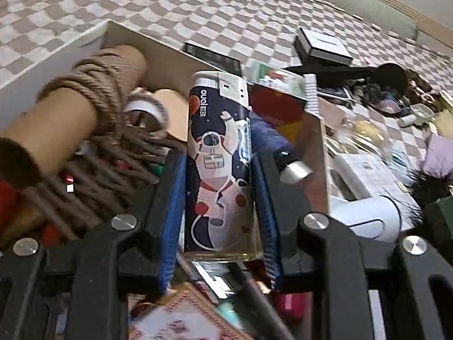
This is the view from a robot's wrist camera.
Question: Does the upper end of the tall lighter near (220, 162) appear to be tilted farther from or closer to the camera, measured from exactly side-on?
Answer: Farther.

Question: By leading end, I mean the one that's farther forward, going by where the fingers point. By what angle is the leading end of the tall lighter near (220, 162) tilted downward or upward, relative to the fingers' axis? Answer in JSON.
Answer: {"direction": "up", "degrees": 32}

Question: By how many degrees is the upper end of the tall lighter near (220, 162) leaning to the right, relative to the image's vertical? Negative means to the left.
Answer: 2

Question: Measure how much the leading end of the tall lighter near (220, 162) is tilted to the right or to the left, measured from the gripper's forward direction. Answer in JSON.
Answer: {"direction": "right", "degrees": 3}

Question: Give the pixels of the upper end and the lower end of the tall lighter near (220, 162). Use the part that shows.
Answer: (224, 69) and (216, 253)

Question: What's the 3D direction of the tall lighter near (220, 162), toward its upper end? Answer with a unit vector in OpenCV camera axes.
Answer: [0.03, -0.90, 0.44]

